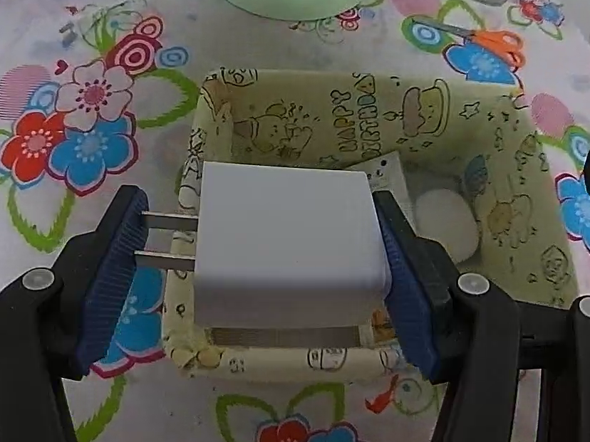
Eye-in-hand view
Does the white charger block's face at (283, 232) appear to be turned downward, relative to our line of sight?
No.
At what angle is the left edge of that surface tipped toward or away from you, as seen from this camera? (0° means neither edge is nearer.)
Toward by 5°.
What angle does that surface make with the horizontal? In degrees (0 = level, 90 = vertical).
5°.
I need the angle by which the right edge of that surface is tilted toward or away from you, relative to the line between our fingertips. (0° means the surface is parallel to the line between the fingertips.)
Away by 1°.
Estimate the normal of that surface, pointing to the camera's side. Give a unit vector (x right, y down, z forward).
[0.11, -0.46, -0.88]
